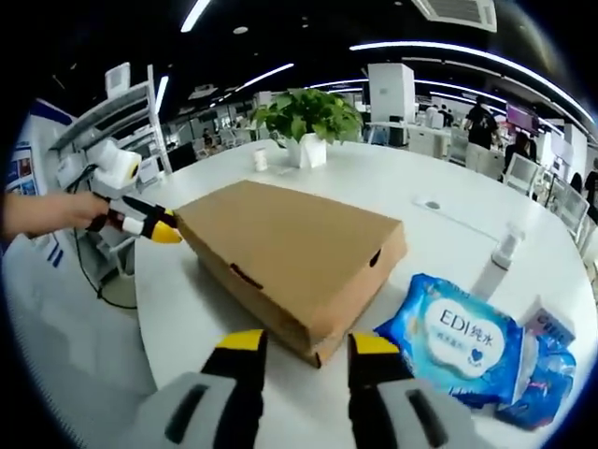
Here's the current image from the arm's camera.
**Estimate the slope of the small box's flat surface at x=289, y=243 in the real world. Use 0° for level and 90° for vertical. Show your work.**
Normal (right, down, forward): (-0.10, -0.85, -0.52)
Up: (-0.12, -0.84, -0.53)
Result: 1°

